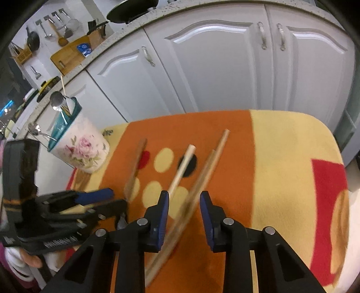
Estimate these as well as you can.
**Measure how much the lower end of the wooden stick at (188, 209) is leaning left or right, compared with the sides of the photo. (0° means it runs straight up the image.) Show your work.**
Ends: lower (142, 284); upper (227, 129)
Result: left by 29°

